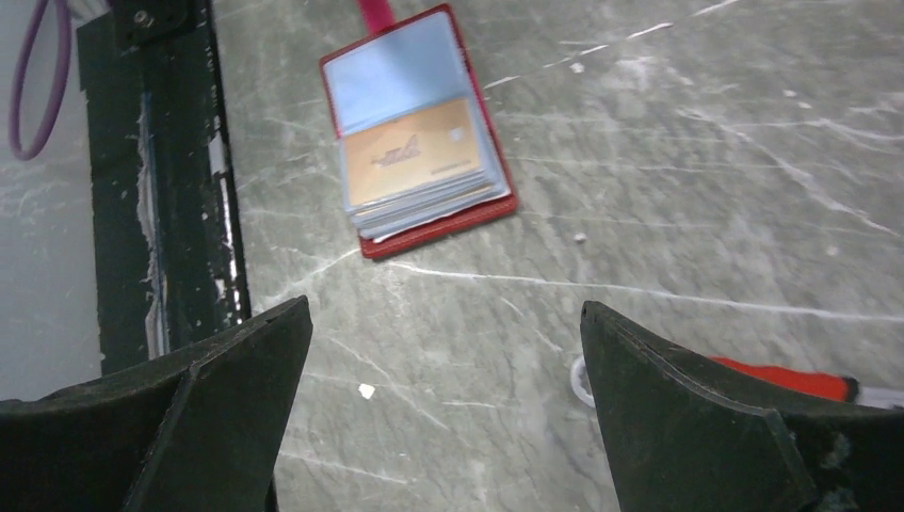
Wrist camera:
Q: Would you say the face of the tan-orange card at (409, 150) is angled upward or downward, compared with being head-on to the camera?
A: up
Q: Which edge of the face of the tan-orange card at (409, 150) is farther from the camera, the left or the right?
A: left
